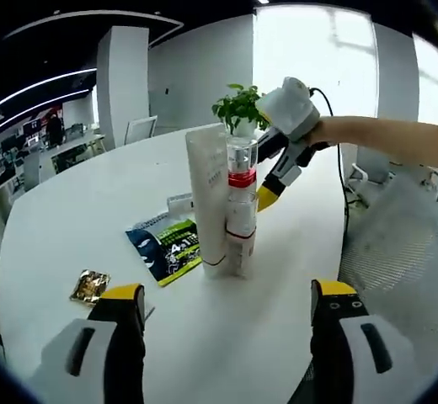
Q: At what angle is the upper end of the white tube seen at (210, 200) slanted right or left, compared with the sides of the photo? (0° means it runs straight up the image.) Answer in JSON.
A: {"direction": "left", "degrees": 2}
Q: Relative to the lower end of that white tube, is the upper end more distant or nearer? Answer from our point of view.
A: nearer
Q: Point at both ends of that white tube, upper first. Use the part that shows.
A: (209, 125) and (214, 276)
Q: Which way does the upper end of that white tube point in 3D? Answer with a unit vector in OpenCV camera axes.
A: x=-0.01, y=-0.89, z=-0.47
